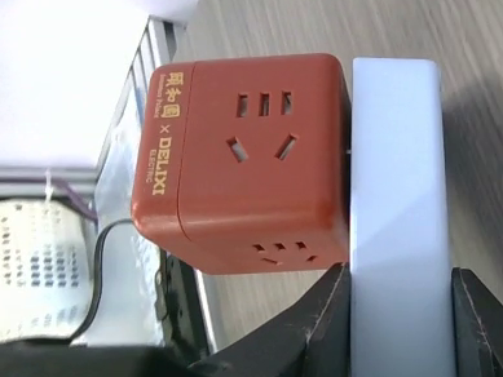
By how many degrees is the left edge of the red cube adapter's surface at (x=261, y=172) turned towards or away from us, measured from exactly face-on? 18° away
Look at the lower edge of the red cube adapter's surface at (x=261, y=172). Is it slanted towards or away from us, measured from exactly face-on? towards
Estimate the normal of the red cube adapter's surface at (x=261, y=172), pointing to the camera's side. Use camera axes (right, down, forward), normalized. (-0.30, -0.38, -0.88)
